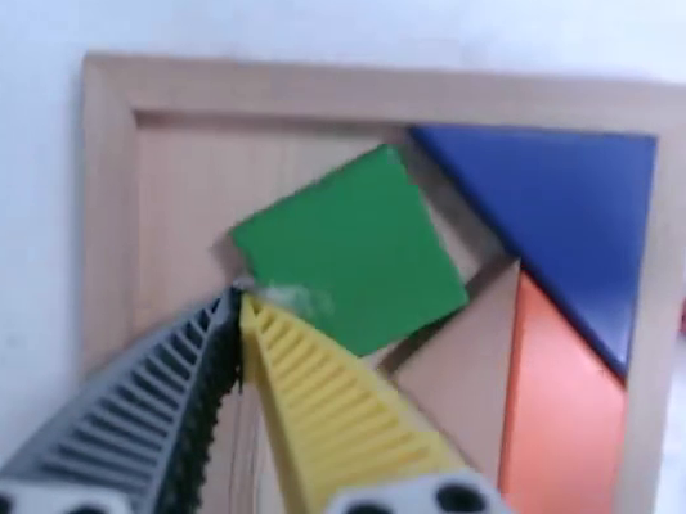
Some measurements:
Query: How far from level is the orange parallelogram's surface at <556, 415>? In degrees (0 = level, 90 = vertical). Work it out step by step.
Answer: Normal (right, down, forward): (0.17, 0.20, -0.96)
Up: (0.16, 0.21, -0.96)
Result: 1 deg
